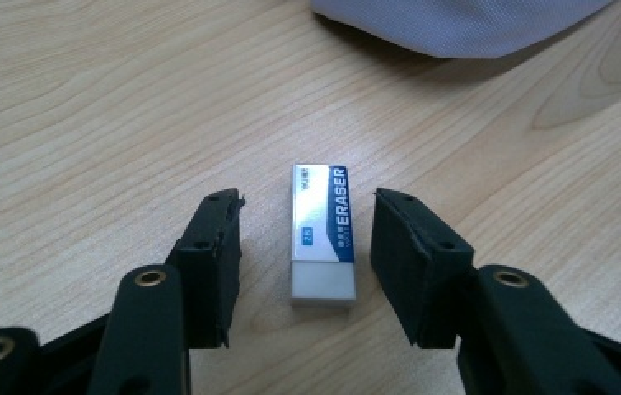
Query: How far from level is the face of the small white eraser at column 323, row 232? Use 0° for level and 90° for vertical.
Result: 2°
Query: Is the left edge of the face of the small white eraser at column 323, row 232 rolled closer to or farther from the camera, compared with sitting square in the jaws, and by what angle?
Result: 1° farther
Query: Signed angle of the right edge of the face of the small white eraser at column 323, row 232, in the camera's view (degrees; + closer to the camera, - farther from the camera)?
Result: -7
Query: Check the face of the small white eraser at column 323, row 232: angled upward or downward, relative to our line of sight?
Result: Up
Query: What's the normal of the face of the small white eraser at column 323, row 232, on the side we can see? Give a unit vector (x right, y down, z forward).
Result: [0.08, -0.49, -0.87]
